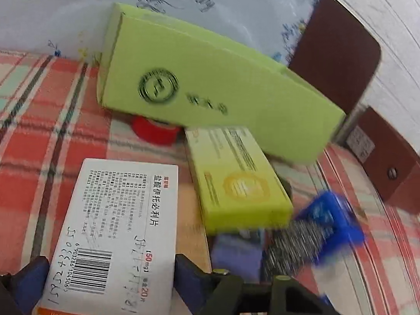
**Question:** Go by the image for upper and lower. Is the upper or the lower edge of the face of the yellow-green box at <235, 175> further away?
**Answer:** Upper

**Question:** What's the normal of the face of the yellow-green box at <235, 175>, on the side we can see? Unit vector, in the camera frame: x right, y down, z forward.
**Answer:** (0.07, -0.84, -0.54)

